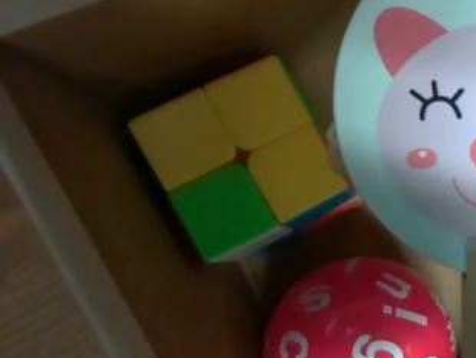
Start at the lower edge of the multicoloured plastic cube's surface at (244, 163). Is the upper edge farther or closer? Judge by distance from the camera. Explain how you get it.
Normal (right, down, forward): (-0.30, -0.11, -0.95)
Result: Farther
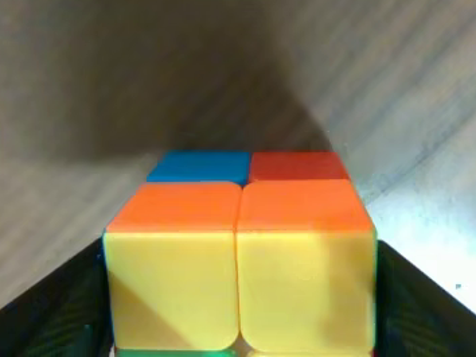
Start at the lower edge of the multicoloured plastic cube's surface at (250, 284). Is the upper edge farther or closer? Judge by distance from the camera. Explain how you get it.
Normal (right, down, forward): (-0.06, 0.30, -0.95)
Result: Closer
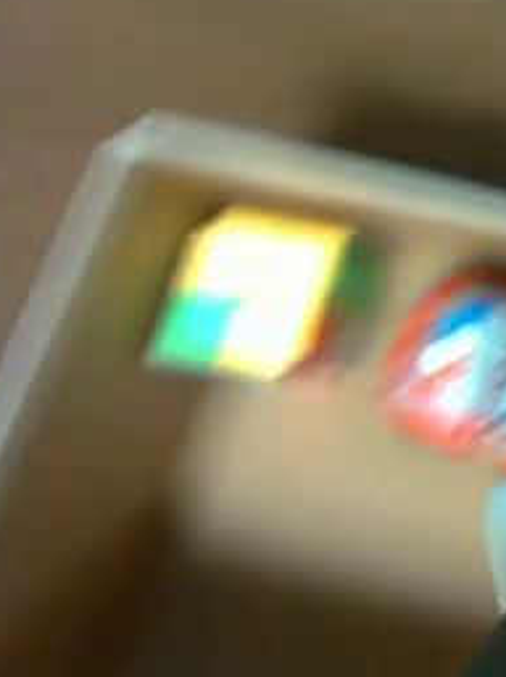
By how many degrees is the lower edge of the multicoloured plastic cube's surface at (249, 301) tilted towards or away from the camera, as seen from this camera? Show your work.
Normal (right, down, forward): (-0.31, -0.12, -0.94)
Result: 10 degrees towards
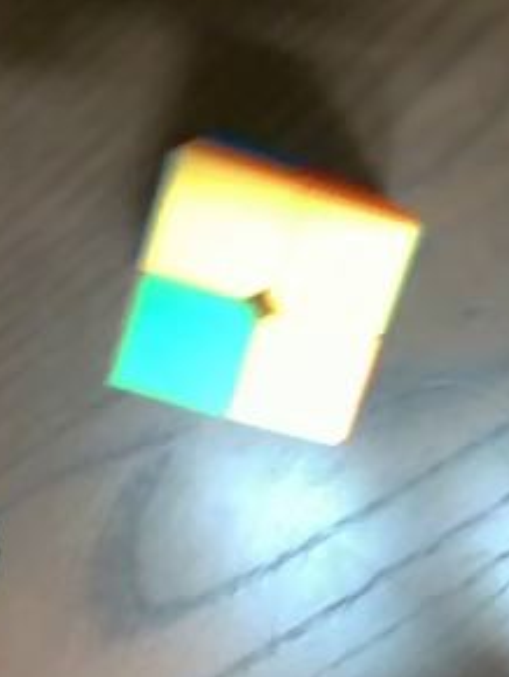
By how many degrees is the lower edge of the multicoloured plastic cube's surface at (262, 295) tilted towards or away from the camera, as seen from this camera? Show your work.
Normal (right, down, forward): (-0.02, 0.33, -0.95)
Result: 16 degrees away
